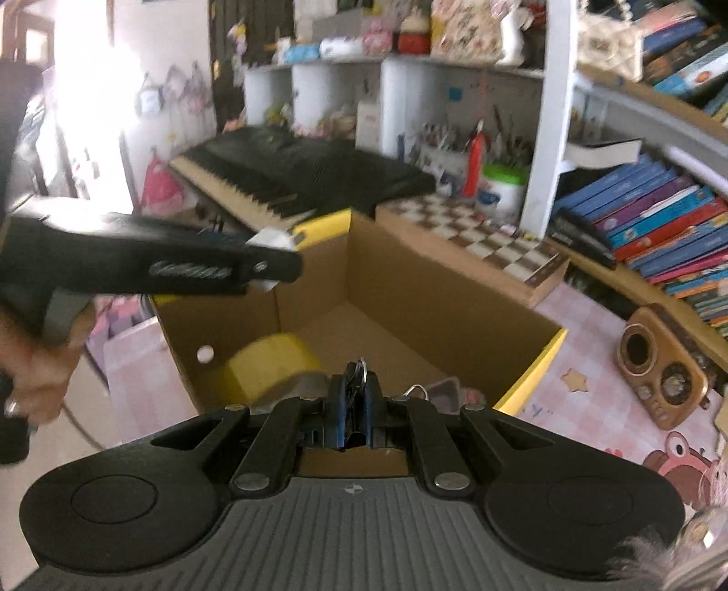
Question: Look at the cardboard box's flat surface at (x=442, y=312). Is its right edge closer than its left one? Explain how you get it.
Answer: Normal (right, down, forward): (-0.77, 0.35, -0.54)
Result: yes

